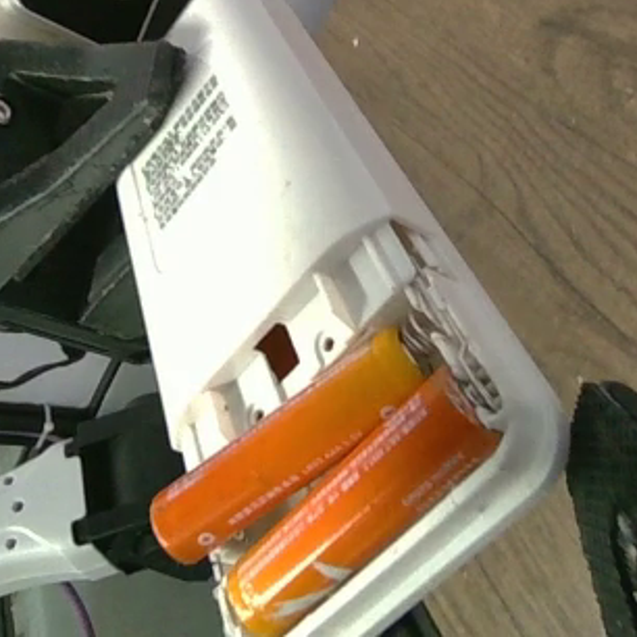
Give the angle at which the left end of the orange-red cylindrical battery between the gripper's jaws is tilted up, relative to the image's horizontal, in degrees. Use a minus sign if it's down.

-38

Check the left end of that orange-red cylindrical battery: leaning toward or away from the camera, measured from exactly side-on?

Away from the camera

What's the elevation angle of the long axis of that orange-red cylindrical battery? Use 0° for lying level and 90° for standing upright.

24°

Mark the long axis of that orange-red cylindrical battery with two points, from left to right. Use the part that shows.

(162, 546) and (410, 351)

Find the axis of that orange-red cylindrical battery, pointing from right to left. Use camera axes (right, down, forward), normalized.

[-0.76, 0.61, 0.22]

